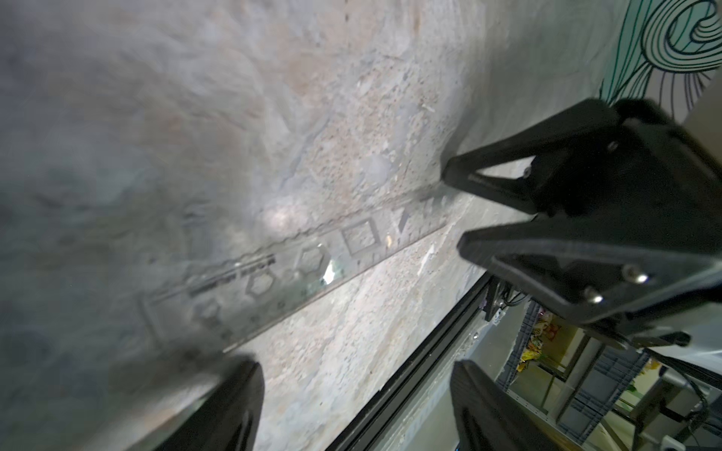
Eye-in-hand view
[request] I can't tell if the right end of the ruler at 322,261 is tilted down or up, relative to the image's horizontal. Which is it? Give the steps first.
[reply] Ends: right 458,193; left 154,346
Result: up
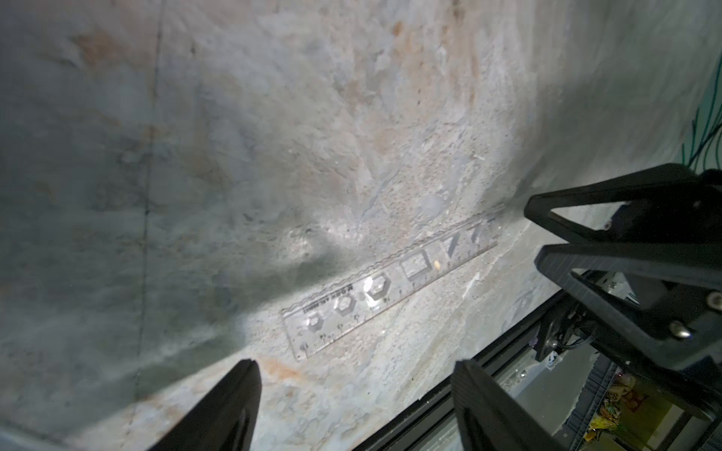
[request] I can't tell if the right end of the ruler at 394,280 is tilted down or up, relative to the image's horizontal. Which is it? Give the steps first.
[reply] Ends: right 507,220; left 287,337
Result: up
